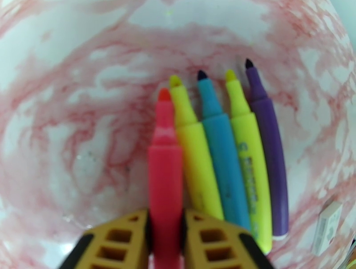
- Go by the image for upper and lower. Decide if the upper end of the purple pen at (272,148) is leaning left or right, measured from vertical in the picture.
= Left.
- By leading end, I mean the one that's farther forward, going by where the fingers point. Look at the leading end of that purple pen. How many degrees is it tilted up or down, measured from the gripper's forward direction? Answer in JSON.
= {"direction": "up", "degrees": 58}
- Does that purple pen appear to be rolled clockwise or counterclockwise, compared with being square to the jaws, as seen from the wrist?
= Counterclockwise.
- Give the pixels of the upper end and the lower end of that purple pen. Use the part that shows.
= (246,59) and (281,239)
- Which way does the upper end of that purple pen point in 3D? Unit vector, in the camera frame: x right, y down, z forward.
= x=-0.26, y=-0.97, z=0.03
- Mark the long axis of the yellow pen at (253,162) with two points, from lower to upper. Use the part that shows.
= (263,254) and (229,70)
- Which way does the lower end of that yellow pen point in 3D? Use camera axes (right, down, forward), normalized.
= x=0.25, y=0.97, z=-0.03
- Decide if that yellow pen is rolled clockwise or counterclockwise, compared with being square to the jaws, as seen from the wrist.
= Counterclockwise.
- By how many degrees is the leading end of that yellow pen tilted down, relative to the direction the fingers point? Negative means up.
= -58
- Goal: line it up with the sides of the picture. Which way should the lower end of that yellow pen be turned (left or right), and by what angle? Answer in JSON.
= {"turn": "left", "degrees": 10}
